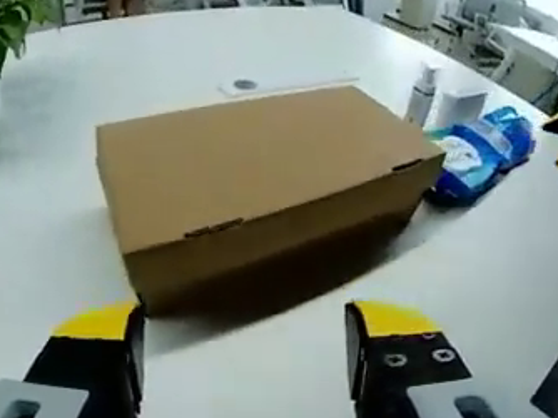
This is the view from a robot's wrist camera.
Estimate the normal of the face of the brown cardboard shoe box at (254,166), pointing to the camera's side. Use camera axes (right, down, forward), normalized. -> (0.10, -0.70, -0.71)
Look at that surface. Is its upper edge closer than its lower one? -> No.
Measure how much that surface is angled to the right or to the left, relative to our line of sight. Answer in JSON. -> {"direction": "right", "degrees": 5}
